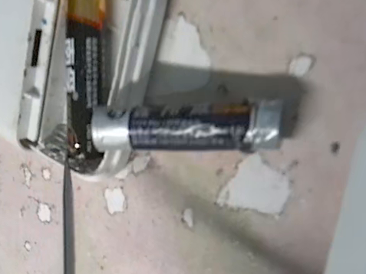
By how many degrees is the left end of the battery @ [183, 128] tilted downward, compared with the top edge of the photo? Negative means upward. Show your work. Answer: Ends: left [91, 132]; right [282, 124]
Result: 2
